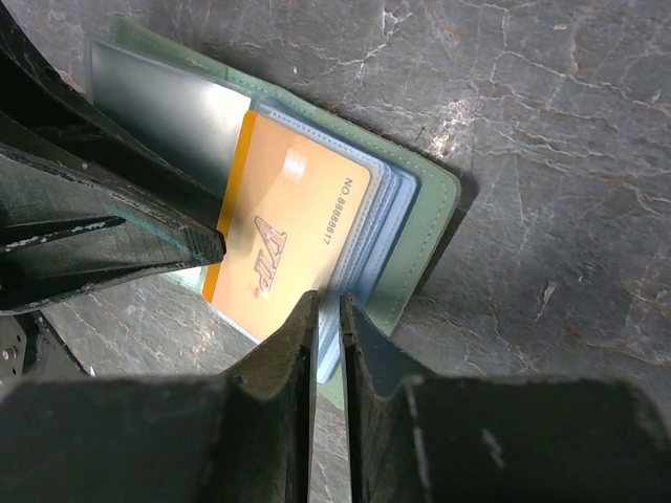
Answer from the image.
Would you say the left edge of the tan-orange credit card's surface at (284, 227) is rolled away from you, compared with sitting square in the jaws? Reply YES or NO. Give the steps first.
Normal (right, down, forward): (-0.48, 0.21, -0.85)
Line between the fingertips: (1.00, -0.01, 0.01)
Result: YES
